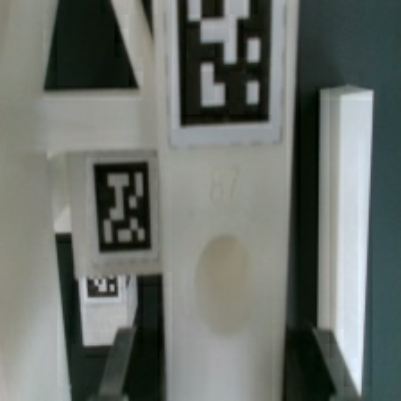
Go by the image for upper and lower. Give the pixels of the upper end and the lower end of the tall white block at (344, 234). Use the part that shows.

(344, 87) and (344, 387)

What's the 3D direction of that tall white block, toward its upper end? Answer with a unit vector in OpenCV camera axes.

(-0.12, -0.96, -0.24)

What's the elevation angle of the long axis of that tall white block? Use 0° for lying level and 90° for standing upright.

2°.

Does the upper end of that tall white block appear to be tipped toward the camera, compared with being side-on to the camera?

Yes.

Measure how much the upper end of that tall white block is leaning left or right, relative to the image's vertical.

0°.

